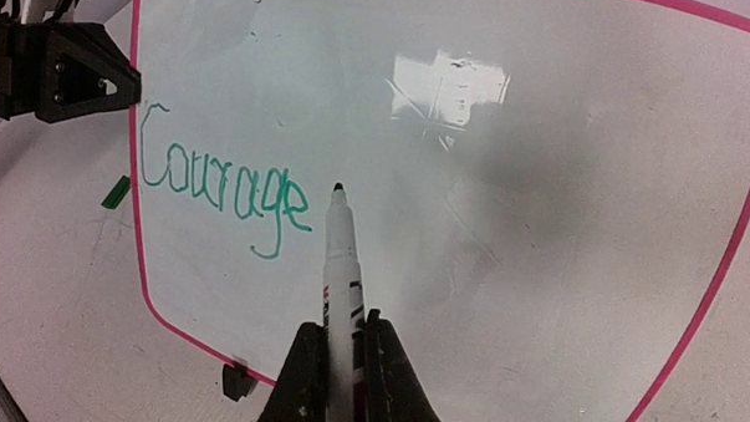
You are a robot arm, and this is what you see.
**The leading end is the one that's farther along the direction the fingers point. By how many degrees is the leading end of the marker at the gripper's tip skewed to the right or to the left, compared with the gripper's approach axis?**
1 deg left.

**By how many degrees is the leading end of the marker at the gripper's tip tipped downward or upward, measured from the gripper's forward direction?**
4 deg down.

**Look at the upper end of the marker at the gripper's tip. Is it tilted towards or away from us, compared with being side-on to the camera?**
Away.

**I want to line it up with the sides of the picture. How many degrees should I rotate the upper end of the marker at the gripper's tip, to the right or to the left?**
Turn it 2 deg right.

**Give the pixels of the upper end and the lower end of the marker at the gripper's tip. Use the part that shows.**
column 339, row 183 and column 346, row 421

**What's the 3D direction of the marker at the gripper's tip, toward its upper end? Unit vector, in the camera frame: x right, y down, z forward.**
(-0.09, -0.55, 0.83)

